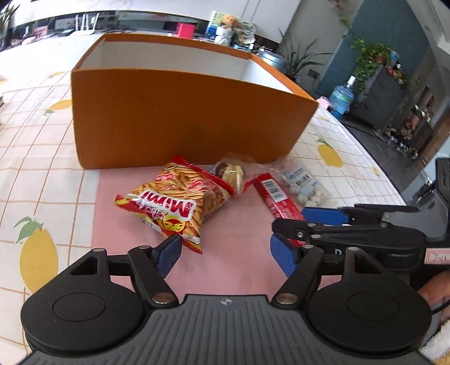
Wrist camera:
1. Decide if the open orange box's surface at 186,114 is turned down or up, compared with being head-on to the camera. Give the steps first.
Normal (right, down, forward): (0.34, 0.74, -0.58)
Result: Down.
